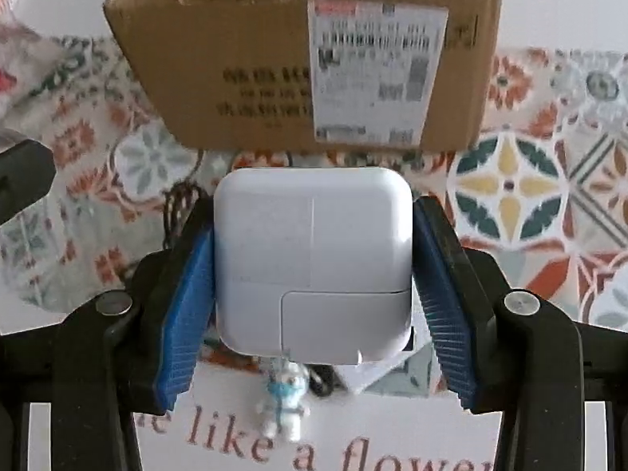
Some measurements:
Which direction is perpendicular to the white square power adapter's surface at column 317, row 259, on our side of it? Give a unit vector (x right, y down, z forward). [-0.08, -0.04, -1.00]
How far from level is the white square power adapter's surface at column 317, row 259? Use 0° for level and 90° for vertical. 23 degrees.
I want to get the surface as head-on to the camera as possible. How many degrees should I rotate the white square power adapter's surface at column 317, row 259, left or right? Turn it 4 degrees right.
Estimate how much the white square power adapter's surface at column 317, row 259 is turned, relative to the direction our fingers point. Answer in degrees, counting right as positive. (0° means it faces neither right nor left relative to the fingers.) -6
